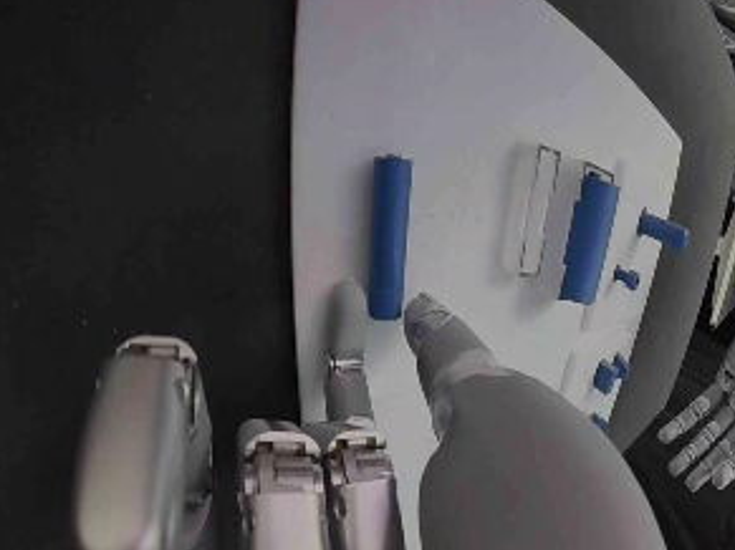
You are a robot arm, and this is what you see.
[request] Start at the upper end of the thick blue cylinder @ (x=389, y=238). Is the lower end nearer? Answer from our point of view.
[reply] No
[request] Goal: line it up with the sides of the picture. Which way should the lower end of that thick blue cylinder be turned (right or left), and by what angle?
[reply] Turn it right by 3 deg
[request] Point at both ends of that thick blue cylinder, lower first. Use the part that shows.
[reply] (x=385, y=319) and (x=394, y=155)
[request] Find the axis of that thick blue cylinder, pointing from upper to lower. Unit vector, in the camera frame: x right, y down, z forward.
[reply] x=-0.04, y=0.96, z=0.27
